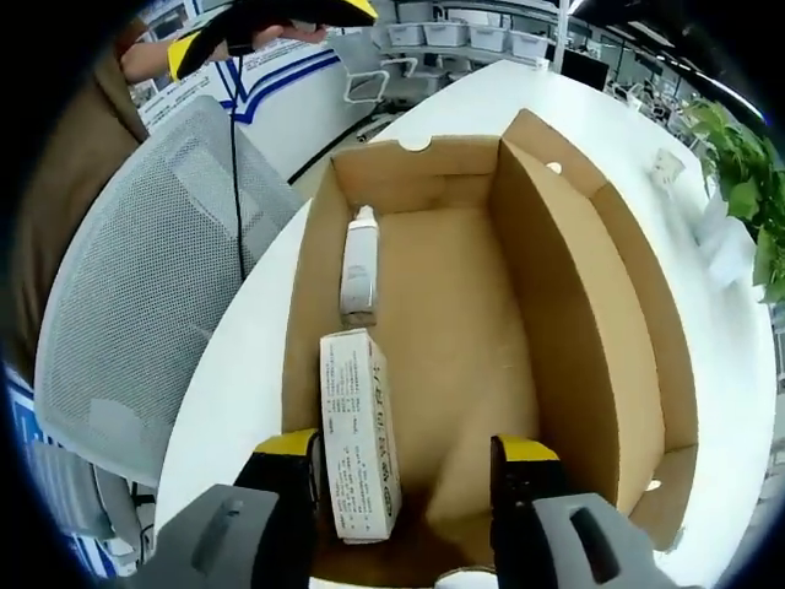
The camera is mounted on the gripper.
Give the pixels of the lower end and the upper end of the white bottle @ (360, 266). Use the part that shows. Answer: (356, 325) and (365, 206)
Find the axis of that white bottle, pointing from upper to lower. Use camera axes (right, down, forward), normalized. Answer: (0.00, 0.90, -0.44)
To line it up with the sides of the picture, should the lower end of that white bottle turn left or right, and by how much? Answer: Turn it 5° right
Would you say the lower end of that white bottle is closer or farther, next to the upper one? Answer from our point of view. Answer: Closer
